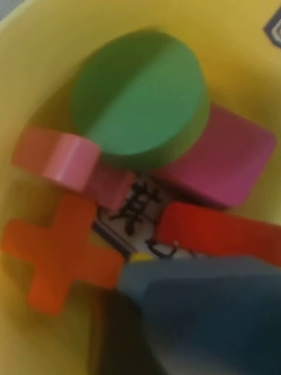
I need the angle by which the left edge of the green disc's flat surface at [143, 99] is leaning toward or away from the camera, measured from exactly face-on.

Toward the camera by 1°

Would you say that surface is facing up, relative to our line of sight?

Yes

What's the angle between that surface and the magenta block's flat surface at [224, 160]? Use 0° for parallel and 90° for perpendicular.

7°

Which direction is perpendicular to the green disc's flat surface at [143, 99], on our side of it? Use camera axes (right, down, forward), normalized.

(0.02, -0.16, -0.99)

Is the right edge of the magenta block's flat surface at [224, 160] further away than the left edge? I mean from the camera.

Yes

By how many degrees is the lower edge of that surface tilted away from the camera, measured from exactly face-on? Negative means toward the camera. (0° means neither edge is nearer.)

-8

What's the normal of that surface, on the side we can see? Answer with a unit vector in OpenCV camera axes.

(0.13, -0.09, -0.99)

